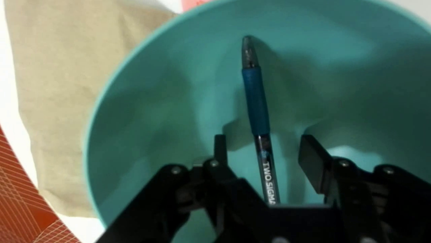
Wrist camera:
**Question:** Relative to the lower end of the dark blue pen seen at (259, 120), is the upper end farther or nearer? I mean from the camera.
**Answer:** nearer

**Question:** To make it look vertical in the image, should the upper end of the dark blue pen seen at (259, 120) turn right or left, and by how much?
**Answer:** turn it 9 deg right

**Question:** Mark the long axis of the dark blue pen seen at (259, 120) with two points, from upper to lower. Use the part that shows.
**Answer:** (245, 36) and (273, 204)

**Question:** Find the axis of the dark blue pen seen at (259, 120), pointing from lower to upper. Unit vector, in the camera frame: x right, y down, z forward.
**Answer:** [-0.21, -0.91, -0.34]

